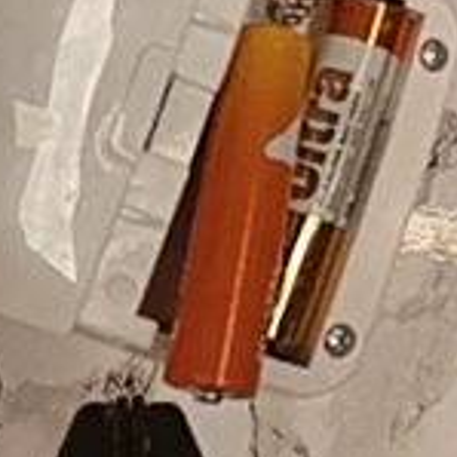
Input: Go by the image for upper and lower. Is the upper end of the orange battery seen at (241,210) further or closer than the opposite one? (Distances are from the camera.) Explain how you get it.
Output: Ends: upper (271,23); lower (208,397)
Axis, lower to upper (right, down, forward): [0.16, -0.97, 0.19]
Result: Further
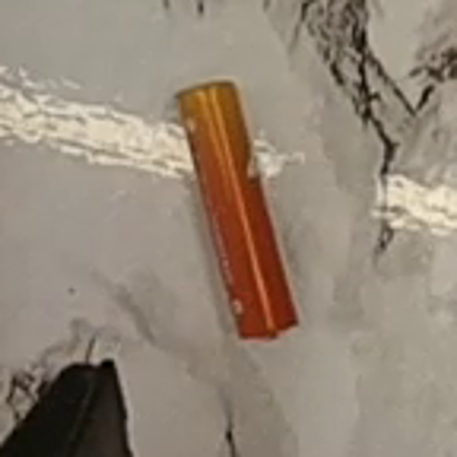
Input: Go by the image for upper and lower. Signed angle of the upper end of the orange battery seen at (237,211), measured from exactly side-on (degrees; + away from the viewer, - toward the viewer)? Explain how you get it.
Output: Ends: upper (203,85); lower (273,336)
Axis, lower to upper (right, down, forward): [-0.26, -0.97, 0.00]
Result: 1
